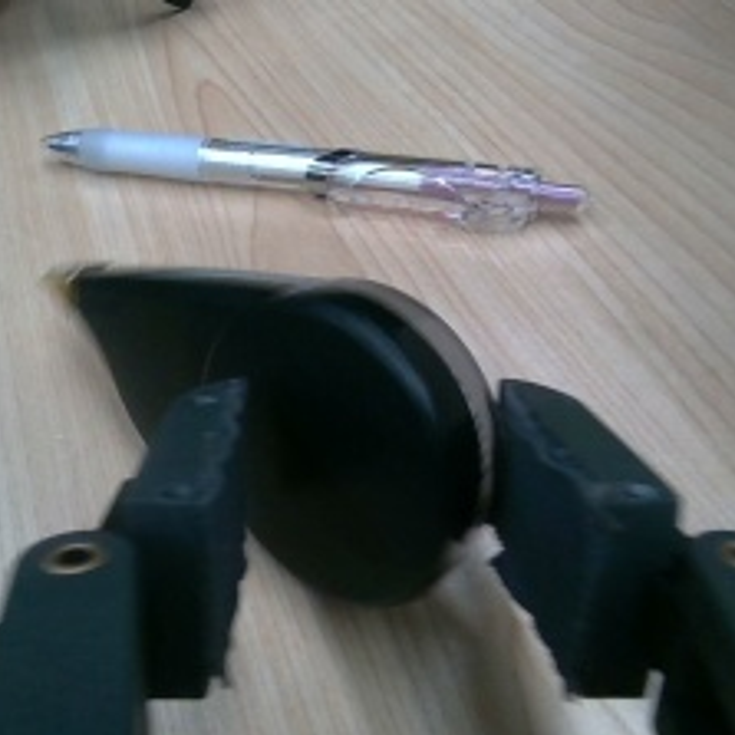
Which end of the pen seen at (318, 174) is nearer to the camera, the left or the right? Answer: The right end
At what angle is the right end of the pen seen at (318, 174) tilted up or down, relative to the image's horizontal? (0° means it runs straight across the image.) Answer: 8 degrees down
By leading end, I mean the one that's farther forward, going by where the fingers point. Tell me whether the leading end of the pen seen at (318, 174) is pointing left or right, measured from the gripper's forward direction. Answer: Left
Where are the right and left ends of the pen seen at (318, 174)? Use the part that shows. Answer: (583, 210) and (47, 139)
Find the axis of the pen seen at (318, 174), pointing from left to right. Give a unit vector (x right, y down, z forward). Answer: x=0.94, y=0.21, z=-0.26
